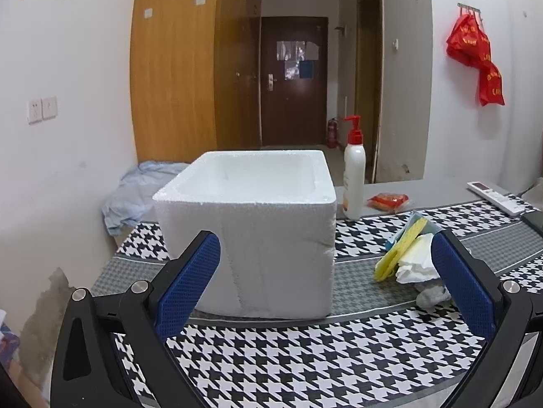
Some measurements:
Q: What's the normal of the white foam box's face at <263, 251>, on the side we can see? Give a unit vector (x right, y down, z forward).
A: x=-0.09, y=0.45, z=-0.89
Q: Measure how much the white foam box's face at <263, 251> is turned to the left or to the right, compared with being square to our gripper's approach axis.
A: 5 deg to the right
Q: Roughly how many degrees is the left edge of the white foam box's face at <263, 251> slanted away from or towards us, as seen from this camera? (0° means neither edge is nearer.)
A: 8 deg away from us
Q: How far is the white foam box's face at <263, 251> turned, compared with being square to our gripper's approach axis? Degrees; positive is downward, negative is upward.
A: 1
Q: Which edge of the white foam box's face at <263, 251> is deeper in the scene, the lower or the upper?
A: the lower edge
